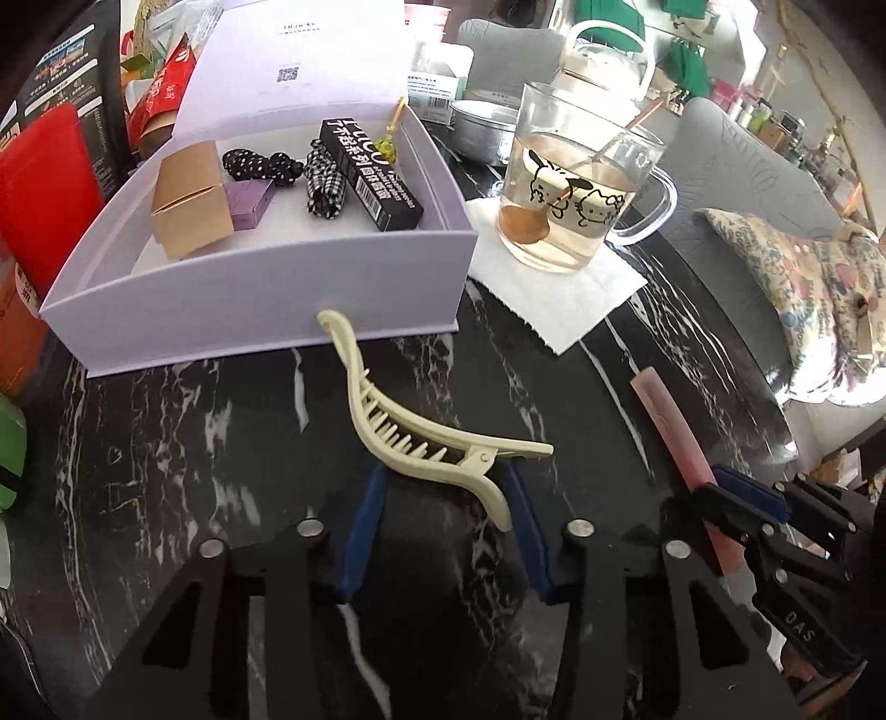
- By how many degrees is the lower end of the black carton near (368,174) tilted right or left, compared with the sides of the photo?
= 35° right.
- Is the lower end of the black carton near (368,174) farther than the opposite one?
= No.
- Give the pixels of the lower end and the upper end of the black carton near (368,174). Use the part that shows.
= (407,232) and (328,117)
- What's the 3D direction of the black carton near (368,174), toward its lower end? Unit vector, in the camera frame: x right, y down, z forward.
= (0.50, 0.85, -0.16)
